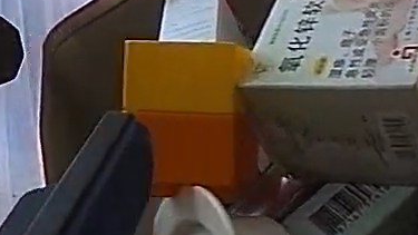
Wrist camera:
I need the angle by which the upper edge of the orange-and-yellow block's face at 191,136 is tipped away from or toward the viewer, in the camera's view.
7° toward the viewer
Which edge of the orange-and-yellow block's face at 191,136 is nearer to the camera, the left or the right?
The right edge
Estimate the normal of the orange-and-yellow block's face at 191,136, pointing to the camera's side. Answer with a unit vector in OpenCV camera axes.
[-0.30, 0.09, -0.95]
